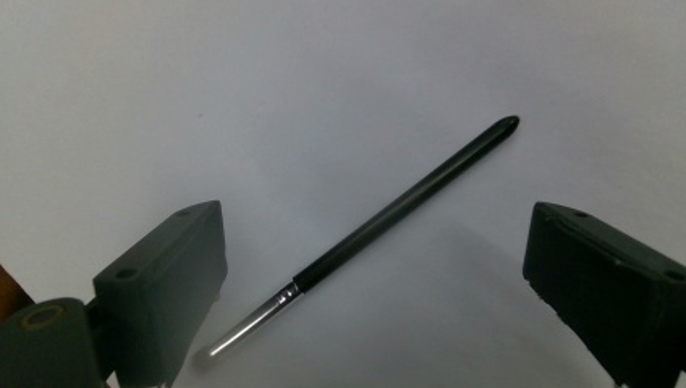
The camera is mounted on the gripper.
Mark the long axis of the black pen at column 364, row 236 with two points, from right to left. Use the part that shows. column 518, row 117 and column 204, row 358
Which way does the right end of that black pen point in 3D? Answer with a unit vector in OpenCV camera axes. x=0.79, y=-0.61, z=-0.02
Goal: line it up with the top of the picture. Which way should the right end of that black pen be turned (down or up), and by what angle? Turn it 37 degrees down
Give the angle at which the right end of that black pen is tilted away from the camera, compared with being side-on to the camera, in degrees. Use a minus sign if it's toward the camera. -3
